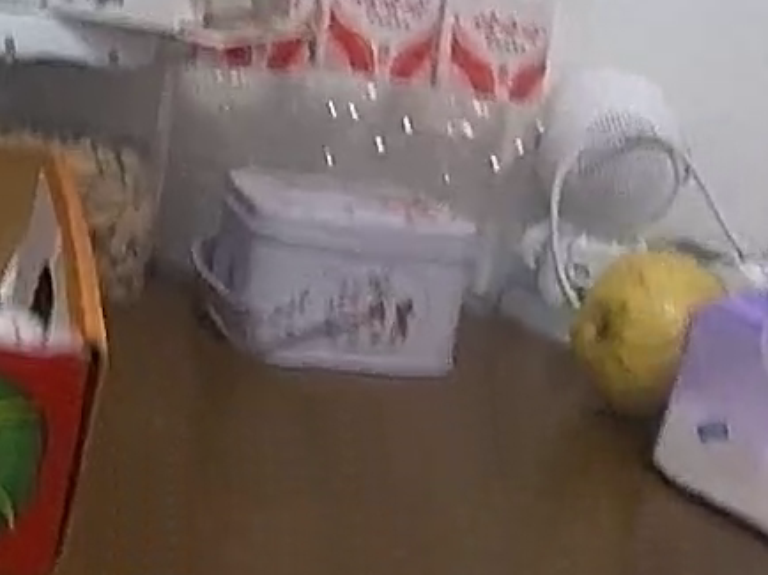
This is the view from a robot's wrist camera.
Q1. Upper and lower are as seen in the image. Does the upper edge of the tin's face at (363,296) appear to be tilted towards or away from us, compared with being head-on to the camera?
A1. towards us

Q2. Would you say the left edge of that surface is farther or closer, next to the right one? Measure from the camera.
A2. closer

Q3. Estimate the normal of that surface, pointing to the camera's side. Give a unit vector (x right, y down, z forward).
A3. (0.39, 0.26, -0.88)

